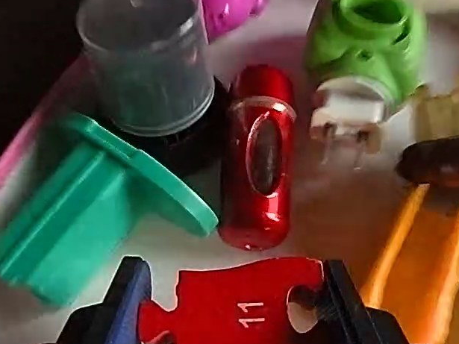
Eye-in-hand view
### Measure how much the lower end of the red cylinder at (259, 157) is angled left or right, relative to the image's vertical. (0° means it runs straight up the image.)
3° left

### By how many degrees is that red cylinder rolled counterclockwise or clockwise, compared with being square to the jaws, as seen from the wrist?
5° clockwise

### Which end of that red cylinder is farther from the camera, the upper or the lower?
upper

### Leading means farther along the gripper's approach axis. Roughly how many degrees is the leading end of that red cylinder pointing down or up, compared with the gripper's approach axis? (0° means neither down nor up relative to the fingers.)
47° up

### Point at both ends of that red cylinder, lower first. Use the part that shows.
(254, 250) and (263, 65)

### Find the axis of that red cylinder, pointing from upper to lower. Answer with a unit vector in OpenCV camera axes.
(-0.07, 0.90, -0.42)

